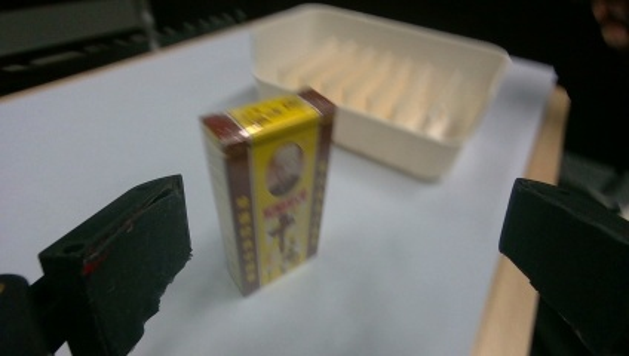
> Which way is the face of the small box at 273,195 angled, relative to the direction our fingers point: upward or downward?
Downward.
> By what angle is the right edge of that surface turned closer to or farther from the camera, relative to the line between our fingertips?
Farther from the camera by 35 deg.
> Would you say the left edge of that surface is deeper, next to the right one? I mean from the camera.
No.
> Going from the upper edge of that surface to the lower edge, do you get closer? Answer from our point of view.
No.
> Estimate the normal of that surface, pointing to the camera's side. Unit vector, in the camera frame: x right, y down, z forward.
[0.58, 0.58, -0.58]
